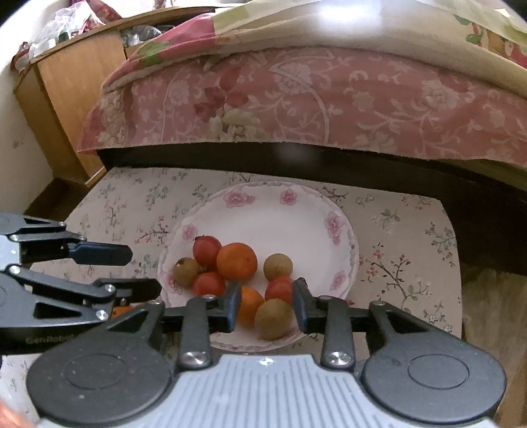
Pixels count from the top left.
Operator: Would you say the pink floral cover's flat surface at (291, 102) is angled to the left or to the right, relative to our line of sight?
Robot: Left
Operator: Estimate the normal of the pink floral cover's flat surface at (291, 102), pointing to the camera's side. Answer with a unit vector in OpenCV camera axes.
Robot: [-0.40, 0.41, -0.82]
